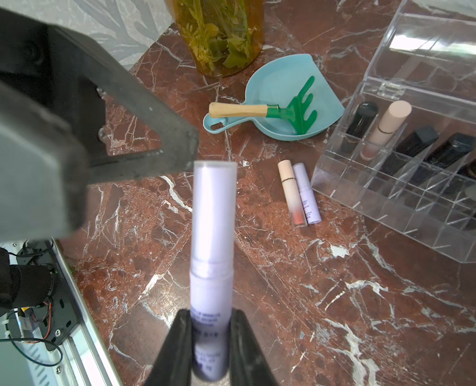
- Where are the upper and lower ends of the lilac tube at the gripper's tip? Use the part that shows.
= (214, 161) and (209, 380)
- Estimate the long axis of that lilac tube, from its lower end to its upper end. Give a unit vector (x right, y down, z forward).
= [0.03, -1.00, -0.06]
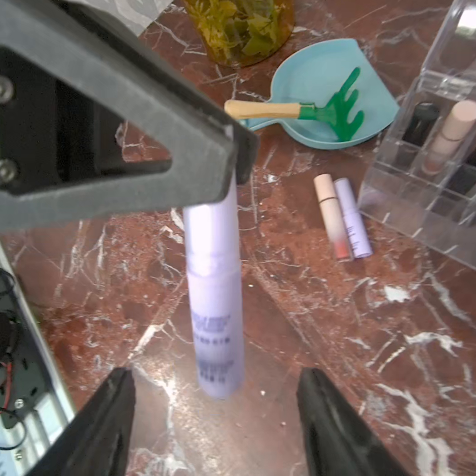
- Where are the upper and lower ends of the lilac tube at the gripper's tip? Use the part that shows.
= (209, 179) and (222, 397)
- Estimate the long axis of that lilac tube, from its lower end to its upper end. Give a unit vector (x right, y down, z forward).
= [-0.04, -0.95, -0.30]
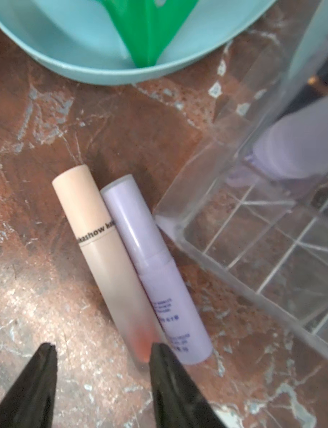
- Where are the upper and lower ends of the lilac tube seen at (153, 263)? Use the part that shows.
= (114, 181) and (199, 362)
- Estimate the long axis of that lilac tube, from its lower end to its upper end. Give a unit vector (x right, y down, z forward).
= [-0.44, -0.89, -0.08]
